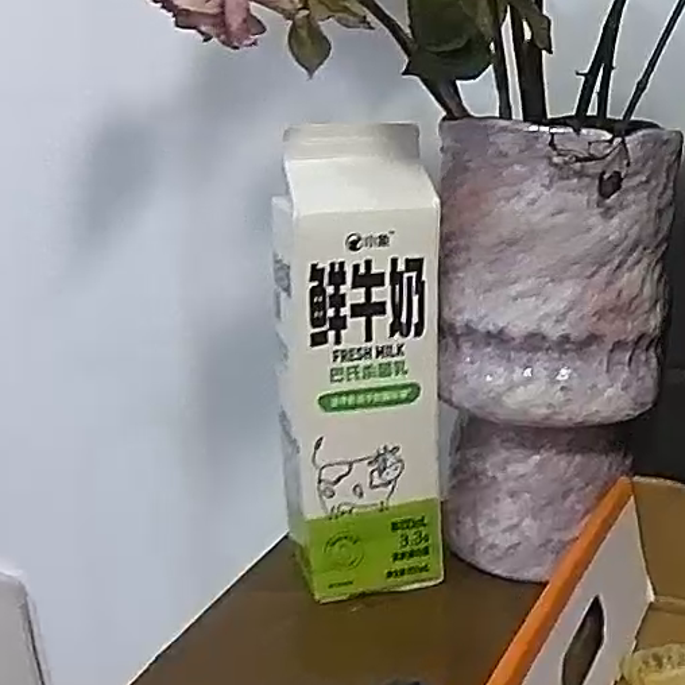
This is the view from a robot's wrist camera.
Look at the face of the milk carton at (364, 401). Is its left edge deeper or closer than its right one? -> closer
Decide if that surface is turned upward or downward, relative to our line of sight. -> down
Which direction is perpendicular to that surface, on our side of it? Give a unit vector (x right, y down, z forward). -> (0.21, 0.23, -0.95)
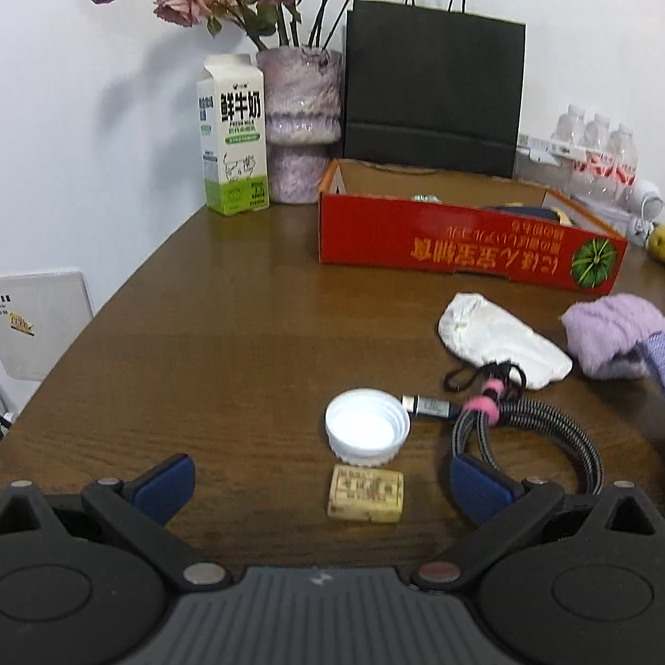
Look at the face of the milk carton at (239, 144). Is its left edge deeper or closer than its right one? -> closer
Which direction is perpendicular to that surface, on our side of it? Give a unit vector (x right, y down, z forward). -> (0.59, 0.44, -0.68)
